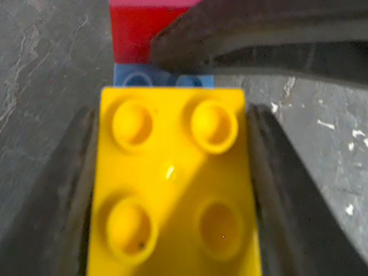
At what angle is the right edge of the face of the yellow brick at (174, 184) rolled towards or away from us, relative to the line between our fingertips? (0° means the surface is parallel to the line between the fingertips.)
3° away from us
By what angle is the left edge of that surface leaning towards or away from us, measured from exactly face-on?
3° towards us
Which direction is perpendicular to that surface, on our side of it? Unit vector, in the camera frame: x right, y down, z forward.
[0.08, -0.14, -0.99]
